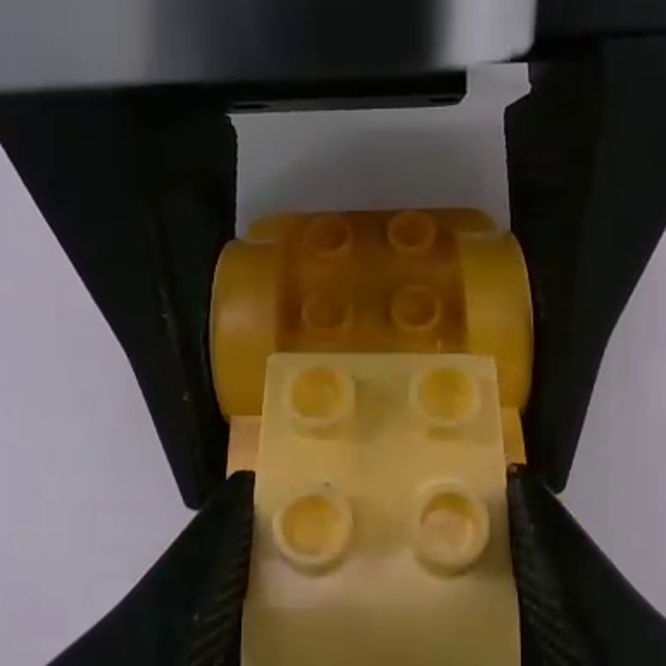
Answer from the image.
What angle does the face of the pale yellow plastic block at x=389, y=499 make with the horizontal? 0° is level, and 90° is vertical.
4 degrees.
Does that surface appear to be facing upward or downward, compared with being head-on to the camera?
Up.
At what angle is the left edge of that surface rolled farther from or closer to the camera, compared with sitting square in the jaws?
1 degree closer.
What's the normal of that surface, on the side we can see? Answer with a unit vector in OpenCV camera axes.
[-0.05, -0.44, -0.90]
